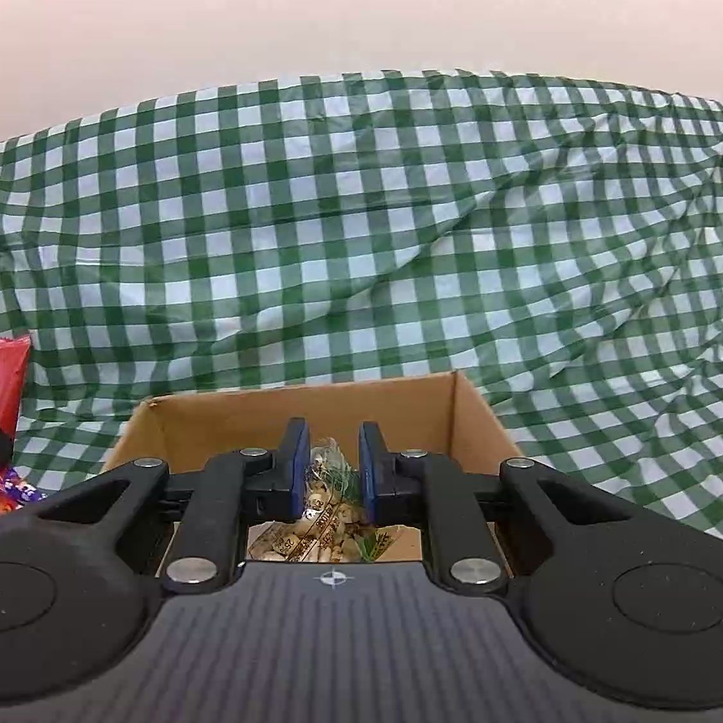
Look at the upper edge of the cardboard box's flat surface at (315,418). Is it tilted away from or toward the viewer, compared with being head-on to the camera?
toward the viewer
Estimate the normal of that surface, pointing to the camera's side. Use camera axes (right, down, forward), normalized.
(0.10, 0.42, -0.90)
